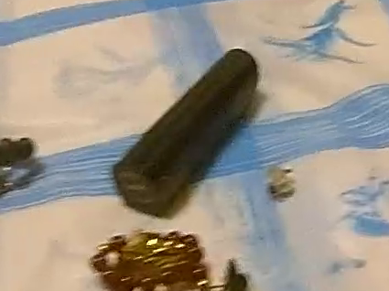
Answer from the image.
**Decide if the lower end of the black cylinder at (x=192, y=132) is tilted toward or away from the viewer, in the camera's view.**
Toward the viewer

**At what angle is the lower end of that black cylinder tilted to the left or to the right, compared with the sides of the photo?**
39° to the left

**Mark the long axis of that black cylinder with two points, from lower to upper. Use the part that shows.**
(x=130, y=207) and (x=253, y=57)

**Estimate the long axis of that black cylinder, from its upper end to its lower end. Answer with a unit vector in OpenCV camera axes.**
x=-0.51, y=0.65, z=-0.56

